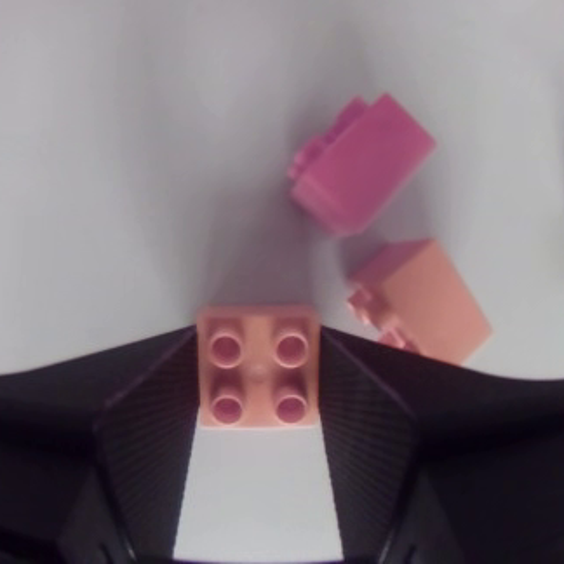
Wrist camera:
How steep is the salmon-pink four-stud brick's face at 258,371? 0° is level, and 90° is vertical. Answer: 3 degrees.
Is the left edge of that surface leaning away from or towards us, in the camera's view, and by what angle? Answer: 0 degrees.
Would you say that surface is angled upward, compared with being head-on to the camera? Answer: No.
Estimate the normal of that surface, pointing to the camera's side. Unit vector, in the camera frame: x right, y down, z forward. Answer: [0.06, 0.10, -0.99]
